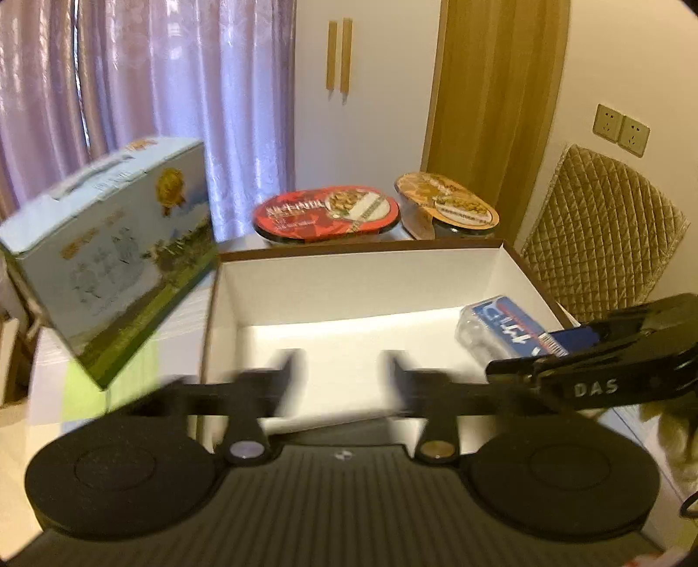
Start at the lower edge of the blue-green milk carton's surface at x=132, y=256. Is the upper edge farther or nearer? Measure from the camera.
Nearer

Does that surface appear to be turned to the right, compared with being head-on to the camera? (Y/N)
Y

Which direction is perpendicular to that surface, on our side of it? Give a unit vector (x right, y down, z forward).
(0.94, 0.28, -0.18)

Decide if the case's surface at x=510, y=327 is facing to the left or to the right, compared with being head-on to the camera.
Right

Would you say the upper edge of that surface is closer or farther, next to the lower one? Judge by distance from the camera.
Farther

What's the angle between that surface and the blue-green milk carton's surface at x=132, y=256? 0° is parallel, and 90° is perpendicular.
87 degrees

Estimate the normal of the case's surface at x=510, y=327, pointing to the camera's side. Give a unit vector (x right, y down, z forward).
(0.10, -0.83, -0.55)

